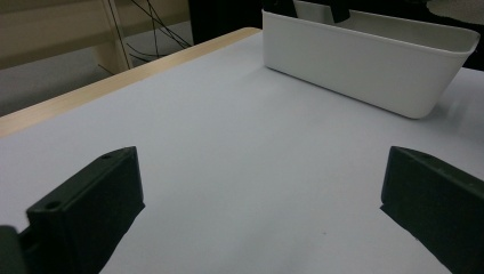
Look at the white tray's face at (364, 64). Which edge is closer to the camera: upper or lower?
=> upper
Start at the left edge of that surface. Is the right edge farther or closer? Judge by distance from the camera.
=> closer
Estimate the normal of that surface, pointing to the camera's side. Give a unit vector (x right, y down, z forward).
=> x=-0.64, y=0.52, z=-0.56
